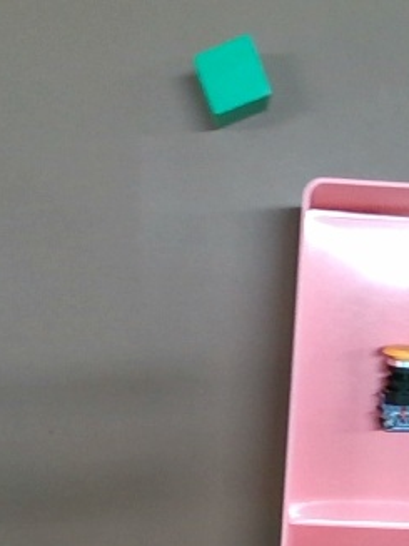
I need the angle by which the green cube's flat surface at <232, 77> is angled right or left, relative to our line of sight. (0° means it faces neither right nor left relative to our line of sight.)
Left by 2°.

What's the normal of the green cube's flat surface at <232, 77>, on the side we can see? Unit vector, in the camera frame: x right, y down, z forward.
(-0.08, 0.04, -1.00)

